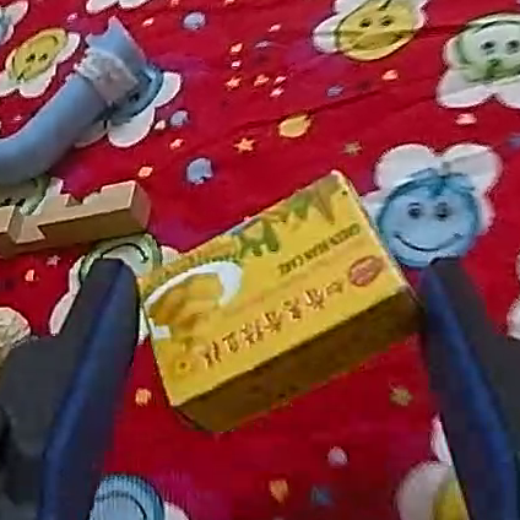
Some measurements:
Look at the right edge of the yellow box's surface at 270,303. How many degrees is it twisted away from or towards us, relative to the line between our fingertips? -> Towards by 21°.
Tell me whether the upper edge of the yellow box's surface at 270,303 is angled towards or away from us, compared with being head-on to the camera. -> Away.
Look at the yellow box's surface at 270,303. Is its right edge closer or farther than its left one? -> Closer.
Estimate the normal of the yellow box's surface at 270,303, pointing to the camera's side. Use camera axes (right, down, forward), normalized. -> (-0.37, -0.54, -0.76)
